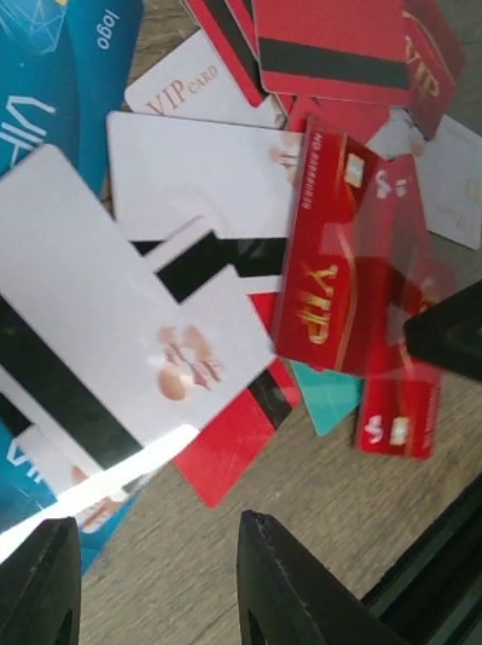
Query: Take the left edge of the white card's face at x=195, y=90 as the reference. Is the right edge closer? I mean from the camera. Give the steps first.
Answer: Normal (right, down, forward): (0.66, -0.03, -0.75)
Result: No
